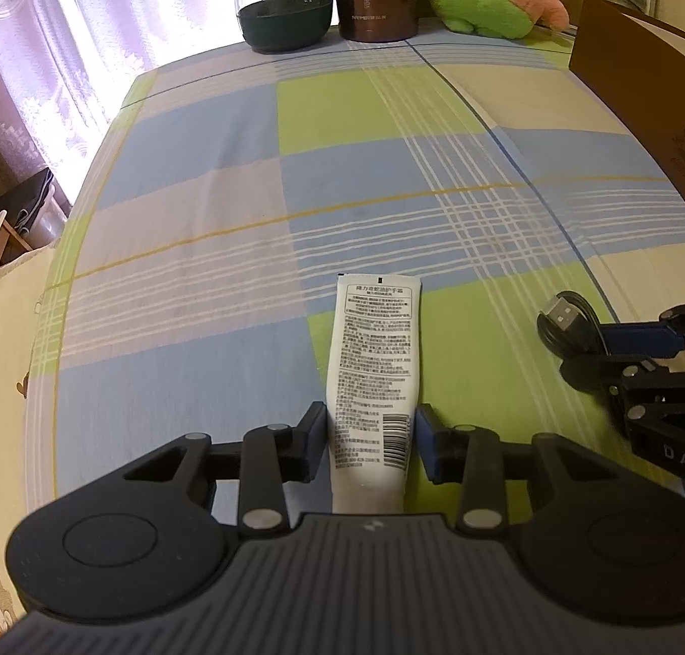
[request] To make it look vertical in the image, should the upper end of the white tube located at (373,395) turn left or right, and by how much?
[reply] turn it 3 deg left
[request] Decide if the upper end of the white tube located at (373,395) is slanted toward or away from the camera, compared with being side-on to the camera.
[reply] away
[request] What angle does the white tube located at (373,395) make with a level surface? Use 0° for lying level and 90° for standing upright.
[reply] 4 deg
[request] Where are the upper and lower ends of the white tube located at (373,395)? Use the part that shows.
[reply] (379,274) and (366,515)
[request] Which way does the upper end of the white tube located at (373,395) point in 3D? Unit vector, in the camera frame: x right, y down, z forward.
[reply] (0.09, -0.85, 0.51)
